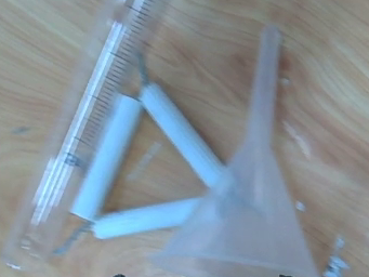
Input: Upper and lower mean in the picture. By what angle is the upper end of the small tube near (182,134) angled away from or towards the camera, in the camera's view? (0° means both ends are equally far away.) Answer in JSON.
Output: {"direction": "away", "degrees": 19}
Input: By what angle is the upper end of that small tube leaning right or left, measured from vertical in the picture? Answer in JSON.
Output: {"direction": "left", "degrees": 39}
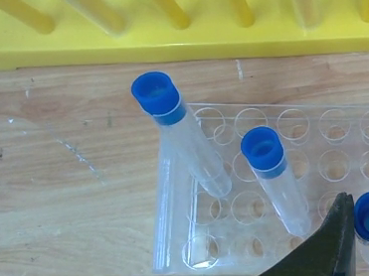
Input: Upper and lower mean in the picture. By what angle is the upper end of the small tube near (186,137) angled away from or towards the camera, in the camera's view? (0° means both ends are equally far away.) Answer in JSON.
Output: {"direction": "towards", "degrees": 56}
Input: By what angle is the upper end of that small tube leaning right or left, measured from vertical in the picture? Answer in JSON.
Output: {"direction": "left", "degrees": 35}
